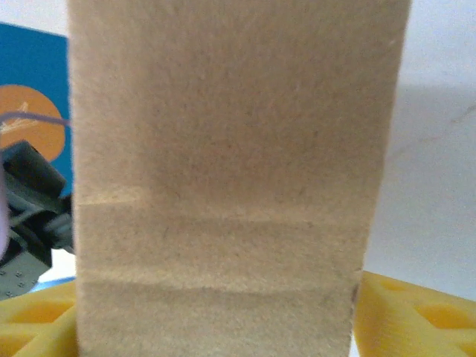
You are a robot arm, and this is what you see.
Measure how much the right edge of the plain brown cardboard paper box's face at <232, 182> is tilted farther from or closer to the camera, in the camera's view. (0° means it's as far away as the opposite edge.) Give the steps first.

Normal (right, down, forward): (0.03, 0.22, -0.97)
Result: Farther by 1°.

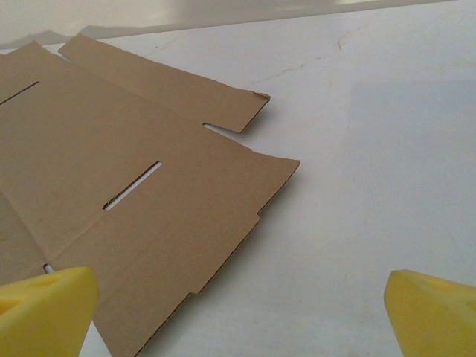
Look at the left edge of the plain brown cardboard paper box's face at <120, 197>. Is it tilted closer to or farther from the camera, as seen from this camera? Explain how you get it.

Normal (right, down, forward): (-0.19, -0.62, -0.76)
Result: Farther.

